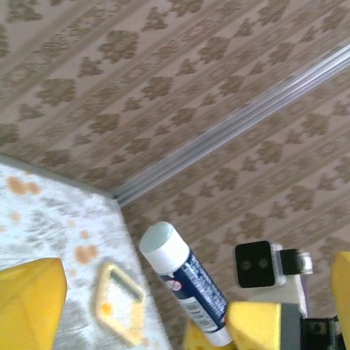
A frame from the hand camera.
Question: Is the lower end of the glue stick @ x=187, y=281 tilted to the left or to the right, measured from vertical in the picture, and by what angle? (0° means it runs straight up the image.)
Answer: 34 degrees right

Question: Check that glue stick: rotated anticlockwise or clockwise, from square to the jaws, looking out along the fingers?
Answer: anticlockwise

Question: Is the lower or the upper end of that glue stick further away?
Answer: lower

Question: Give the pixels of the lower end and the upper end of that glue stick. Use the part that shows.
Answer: x=229, y=343 and x=150, y=227

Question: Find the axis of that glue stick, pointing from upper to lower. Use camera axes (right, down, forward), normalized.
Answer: [0.49, 0.81, 0.33]

